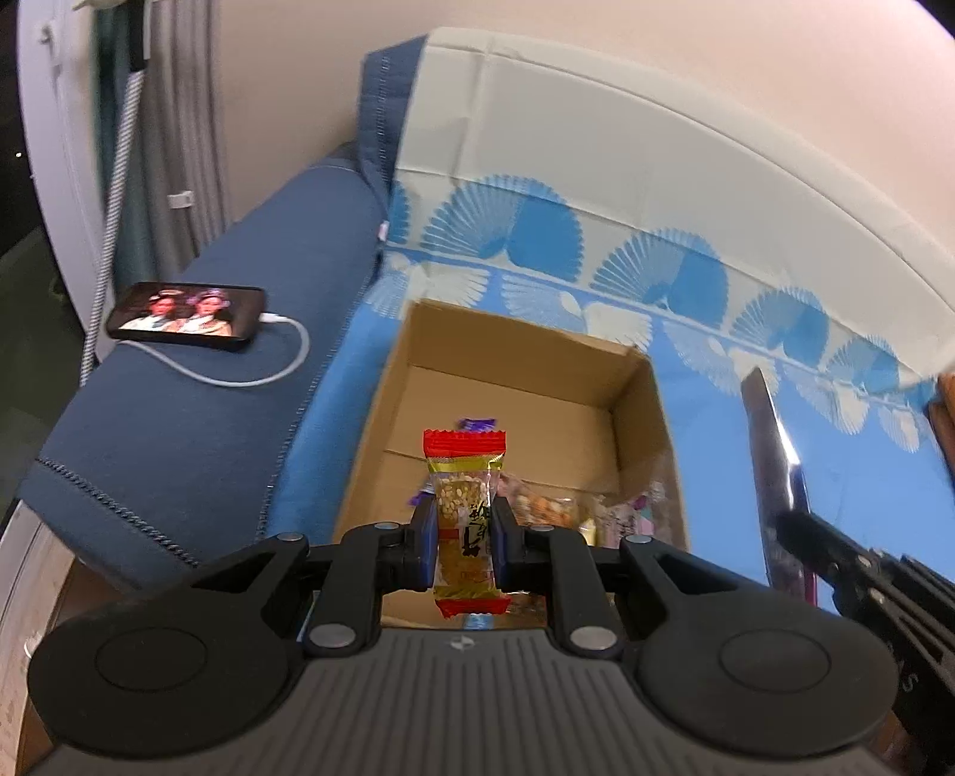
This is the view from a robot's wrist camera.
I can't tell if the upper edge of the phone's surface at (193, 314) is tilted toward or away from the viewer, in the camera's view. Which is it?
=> away
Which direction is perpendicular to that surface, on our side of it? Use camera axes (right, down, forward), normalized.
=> [0.27, -0.66, -0.71]
